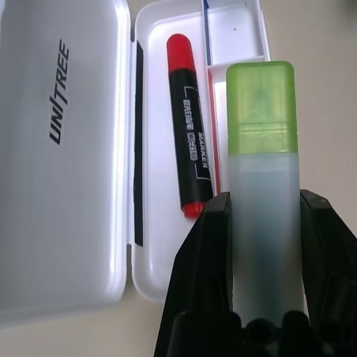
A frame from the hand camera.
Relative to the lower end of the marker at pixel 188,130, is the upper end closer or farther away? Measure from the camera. Farther away
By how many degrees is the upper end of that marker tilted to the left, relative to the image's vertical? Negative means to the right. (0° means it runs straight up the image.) 7
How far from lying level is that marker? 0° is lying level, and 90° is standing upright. 0 deg
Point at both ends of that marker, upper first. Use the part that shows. 176,34 and 199,217
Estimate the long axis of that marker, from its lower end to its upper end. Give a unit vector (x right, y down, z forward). [-0.10, -0.92, 0.37]
